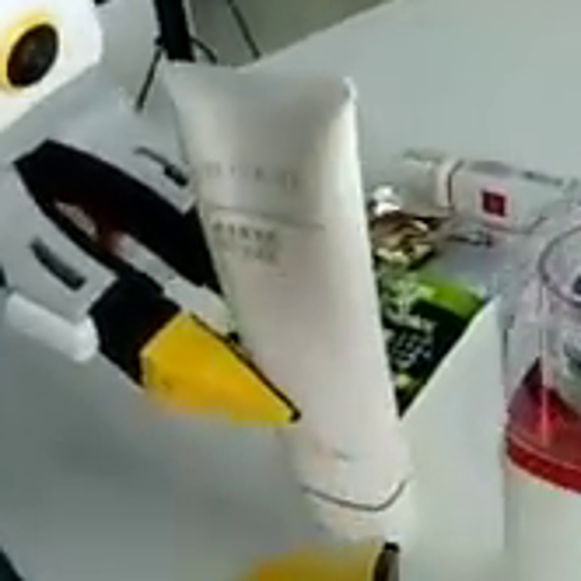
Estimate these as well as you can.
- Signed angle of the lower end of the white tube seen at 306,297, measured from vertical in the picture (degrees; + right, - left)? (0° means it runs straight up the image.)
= 14
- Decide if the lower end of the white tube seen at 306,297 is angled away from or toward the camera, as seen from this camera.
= away from the camera
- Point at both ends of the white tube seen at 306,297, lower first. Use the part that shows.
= 376,543 and 252,47
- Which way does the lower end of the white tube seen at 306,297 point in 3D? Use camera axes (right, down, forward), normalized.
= x=0.21, y=0.84, z=0.50
